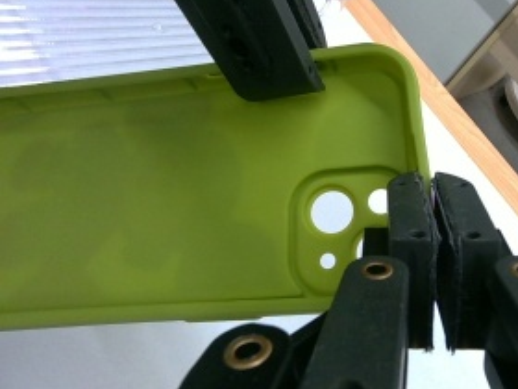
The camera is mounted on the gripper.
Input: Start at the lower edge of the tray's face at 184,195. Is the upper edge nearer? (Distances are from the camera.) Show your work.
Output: Normal (right, down, forward): (-0.37, -0.23, -0.90)
Result: no
